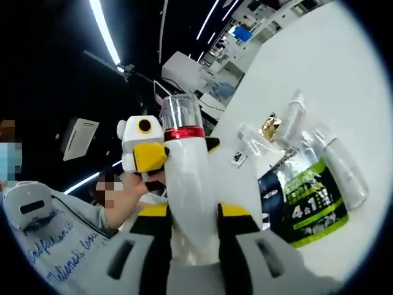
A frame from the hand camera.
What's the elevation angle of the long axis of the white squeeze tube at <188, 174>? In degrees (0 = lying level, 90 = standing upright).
34°
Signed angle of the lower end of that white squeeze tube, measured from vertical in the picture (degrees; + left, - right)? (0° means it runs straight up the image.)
-8
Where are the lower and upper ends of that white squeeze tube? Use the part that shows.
<201, 253> and <179, 94>
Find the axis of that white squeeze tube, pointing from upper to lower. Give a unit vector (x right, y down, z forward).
x=0.14, y=0.96, z=-0.24
